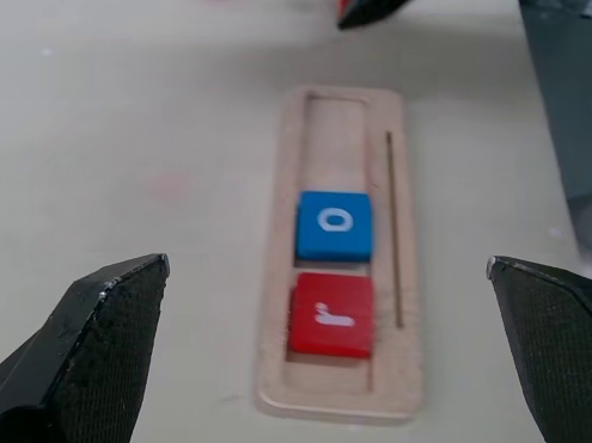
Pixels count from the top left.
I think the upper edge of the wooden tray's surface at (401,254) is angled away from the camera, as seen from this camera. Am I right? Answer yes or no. Yes.
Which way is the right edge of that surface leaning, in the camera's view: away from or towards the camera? Away from the camera.
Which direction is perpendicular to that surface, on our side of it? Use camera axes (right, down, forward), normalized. x=0.07, y=-0.57, z=-0.82
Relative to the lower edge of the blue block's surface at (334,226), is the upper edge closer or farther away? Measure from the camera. Farther away.
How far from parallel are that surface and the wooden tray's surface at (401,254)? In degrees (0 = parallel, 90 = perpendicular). 3°.
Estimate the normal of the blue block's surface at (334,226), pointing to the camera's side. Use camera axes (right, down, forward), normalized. x=0.04, y=-0.53, z=-0.84
